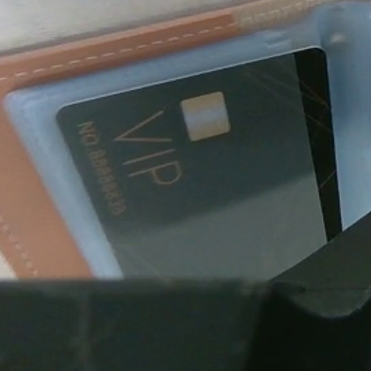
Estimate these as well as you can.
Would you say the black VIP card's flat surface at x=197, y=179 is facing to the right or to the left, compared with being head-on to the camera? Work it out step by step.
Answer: Normal (right, down, forward): (0.16, 0.60, -0.79)
Result: to the right
